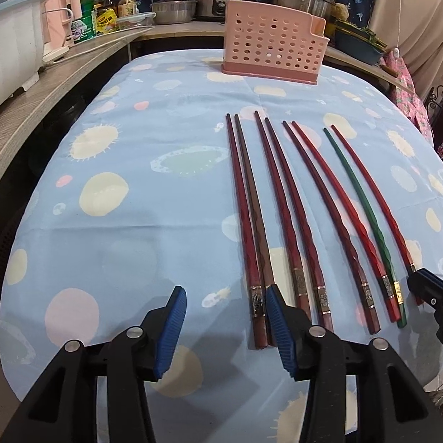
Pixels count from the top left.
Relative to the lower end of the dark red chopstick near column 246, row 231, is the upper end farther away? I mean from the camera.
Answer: Yes
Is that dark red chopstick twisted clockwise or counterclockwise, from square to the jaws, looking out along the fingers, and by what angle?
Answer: 6 degrees counterclockwise
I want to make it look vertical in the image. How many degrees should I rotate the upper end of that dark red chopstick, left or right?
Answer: Turn it 8 degrees right
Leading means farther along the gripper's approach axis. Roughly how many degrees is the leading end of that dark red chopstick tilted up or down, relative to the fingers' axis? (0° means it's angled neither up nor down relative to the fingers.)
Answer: 46 degrees up
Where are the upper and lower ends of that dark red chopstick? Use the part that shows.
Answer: column 227, row 114 and column 261, row 348
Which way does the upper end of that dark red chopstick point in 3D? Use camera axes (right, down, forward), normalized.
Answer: (-0.07, -0.85, 0.52)
